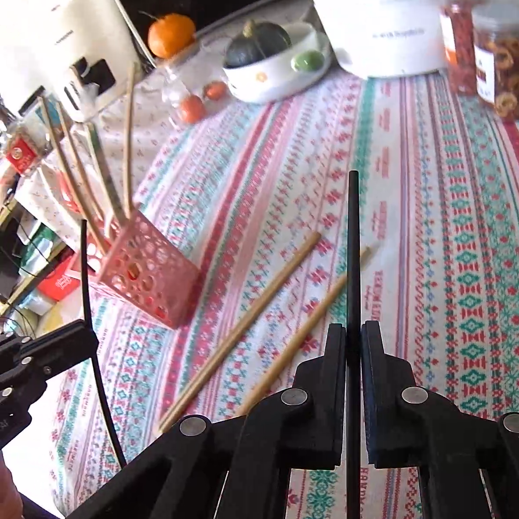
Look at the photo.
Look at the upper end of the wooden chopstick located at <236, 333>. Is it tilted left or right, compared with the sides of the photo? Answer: Right.
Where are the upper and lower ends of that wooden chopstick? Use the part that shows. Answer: <319, 232> and <159, 433>
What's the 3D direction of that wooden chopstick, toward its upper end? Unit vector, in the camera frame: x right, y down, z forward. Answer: (0.65, -0.75, 0.12)
